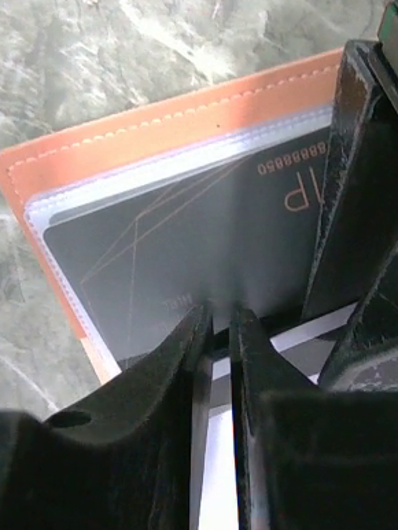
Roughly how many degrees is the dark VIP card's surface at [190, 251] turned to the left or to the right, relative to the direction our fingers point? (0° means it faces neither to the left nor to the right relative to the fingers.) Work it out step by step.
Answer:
Normal (right, down, forward): x=0.05, y=0.50, z=-0.87
Fingers: x=0.05, y=-0.79, z=0.61
Result: to the right by 8 degrees
